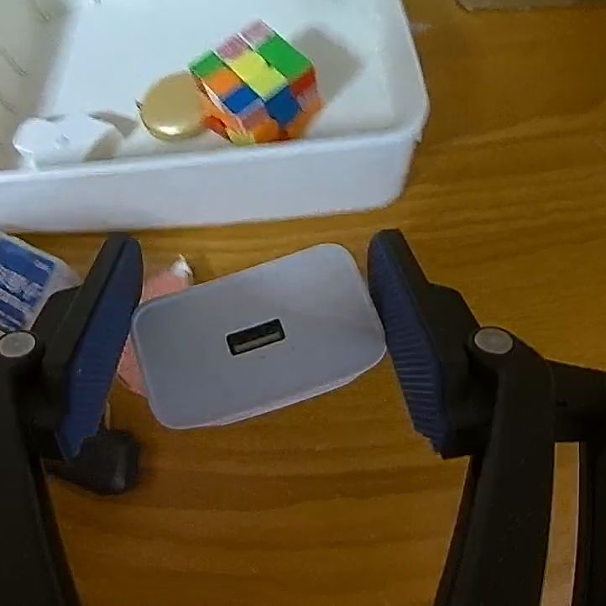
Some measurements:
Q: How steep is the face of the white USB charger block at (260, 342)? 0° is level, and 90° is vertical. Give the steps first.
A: Normal (right, down, forward): x=-0.01, y=-0.14, z=-0.99
Up: x=-0.13, y=-0.25, z=-0.96
Result: 9°
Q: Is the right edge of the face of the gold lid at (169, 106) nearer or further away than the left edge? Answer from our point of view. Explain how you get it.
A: Normal (right, down, forward): x=-0.15, y=-0.18, z=-0.97
Result: nearer
